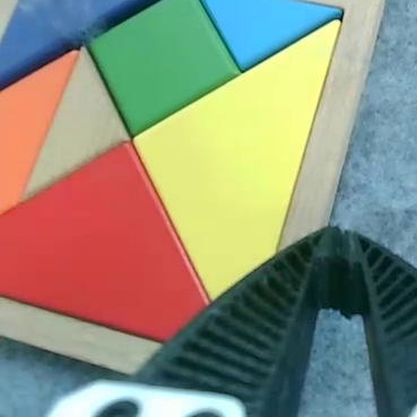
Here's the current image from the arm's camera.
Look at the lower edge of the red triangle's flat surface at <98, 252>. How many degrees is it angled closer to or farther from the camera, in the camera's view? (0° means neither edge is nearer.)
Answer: 1 degree closer
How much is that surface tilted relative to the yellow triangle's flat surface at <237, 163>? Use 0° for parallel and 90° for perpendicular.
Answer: 2 degrees
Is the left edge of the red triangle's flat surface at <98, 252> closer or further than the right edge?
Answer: further
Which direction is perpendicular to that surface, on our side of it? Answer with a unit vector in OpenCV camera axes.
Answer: x=-0.36, y=-0.08, z=-0.93
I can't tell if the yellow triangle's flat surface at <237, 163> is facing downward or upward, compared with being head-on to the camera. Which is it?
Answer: up
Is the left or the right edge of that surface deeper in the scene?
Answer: left
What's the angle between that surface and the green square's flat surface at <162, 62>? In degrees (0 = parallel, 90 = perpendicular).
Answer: 2 degrees
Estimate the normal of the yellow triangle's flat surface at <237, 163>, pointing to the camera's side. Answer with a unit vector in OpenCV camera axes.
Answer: x=-0.33, y=-0.10, z=-0.94
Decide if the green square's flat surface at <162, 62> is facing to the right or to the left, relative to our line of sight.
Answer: left
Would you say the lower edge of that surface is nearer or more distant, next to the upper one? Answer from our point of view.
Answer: nearer
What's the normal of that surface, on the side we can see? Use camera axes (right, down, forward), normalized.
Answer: x=-0.35, y=-0.12, z=-0.93
